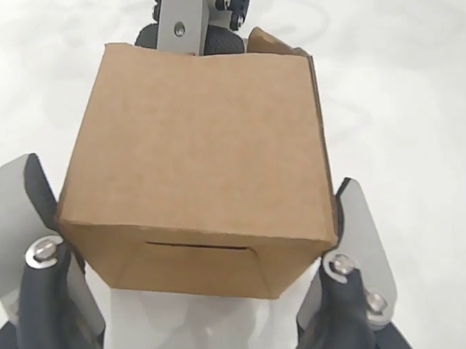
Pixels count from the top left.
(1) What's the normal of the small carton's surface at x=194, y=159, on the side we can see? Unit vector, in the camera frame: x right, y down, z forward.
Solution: (0.09, -0.55, -0.83)
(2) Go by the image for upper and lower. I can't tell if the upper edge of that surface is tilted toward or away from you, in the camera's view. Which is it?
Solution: away
